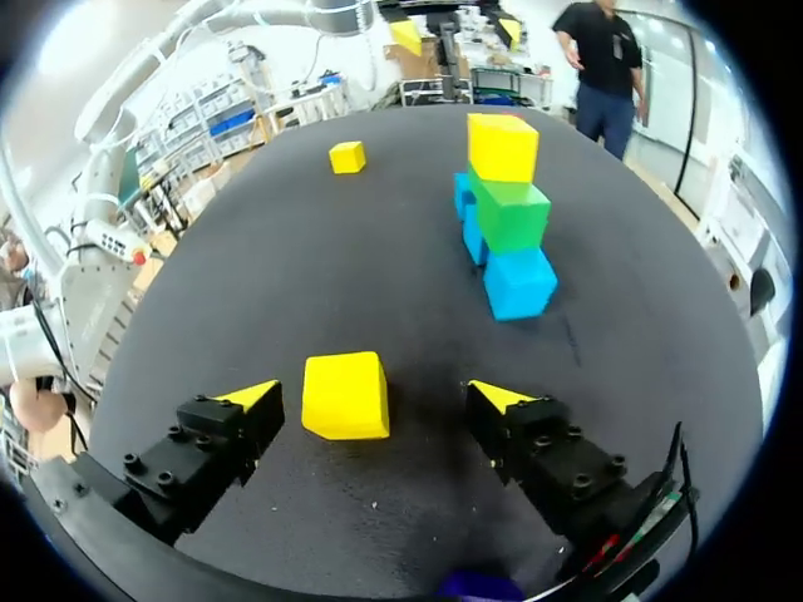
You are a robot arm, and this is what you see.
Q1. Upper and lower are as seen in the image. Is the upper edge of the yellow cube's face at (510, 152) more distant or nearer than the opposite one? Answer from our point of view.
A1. Nearer.

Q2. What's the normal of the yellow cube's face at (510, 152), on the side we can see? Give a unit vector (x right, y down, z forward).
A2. x=-0.06, y=0.76, z=-0.64

